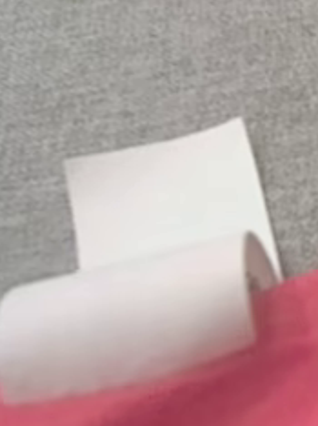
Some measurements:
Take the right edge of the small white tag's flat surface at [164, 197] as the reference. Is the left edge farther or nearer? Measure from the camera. farther
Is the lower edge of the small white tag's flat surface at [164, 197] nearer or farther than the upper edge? nearer
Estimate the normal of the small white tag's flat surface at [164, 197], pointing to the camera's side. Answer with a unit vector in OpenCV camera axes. [-0.29, -0.62, -0.73]
